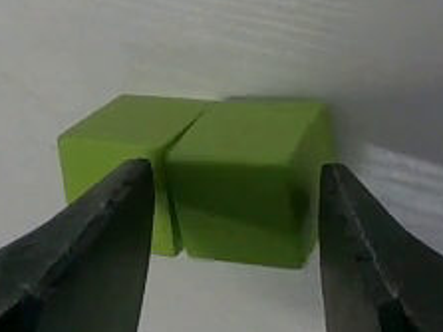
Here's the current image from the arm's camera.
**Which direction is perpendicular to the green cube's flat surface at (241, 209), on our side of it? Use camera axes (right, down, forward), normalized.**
[-0.39, 0.49, -0.78]

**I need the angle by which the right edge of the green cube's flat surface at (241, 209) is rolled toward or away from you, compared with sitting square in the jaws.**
20 deg toward.

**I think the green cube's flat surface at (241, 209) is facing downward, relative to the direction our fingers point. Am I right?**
No.

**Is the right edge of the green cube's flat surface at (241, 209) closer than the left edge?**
Yes.

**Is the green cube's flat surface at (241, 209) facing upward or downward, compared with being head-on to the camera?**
Down.

